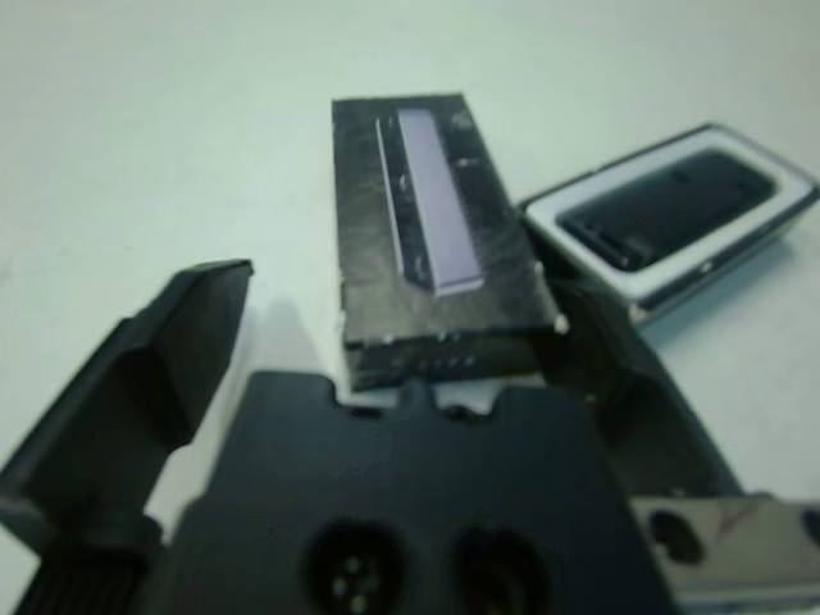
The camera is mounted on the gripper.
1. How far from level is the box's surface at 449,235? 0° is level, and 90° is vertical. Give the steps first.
Normal (right, down, forward): (0.06, -0.54, -0.84)
Up: (0.05, -0.53, -0.85)
Result: 1°
